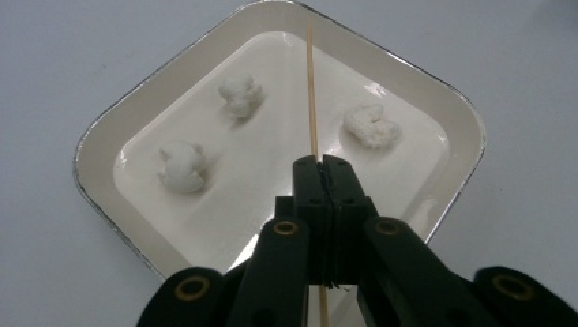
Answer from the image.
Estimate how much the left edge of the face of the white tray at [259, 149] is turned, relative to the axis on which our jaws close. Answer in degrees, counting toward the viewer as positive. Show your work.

Normal (right, down, forward): (-0.01, -0.40, -0.92)
Line between the fingertips: (1.00, 0.00, 0.00)
Result: -1

